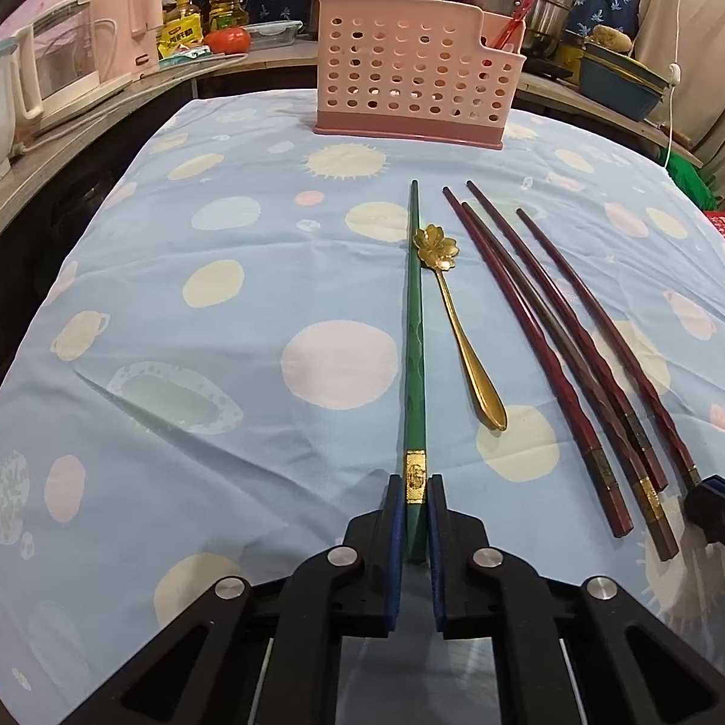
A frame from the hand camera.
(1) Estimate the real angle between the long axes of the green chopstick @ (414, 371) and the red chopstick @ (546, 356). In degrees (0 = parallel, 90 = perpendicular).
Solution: 15 degrees.
